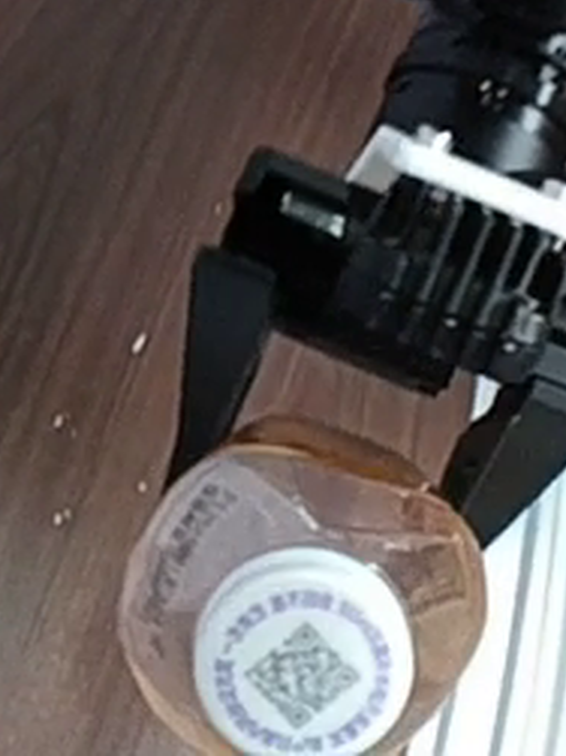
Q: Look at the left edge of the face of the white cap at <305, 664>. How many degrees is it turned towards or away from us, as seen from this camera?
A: Away by 1°
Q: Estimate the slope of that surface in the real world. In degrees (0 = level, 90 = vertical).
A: 31°
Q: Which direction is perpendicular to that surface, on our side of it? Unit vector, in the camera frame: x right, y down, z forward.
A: [-0.04, -0.07, -1.00]
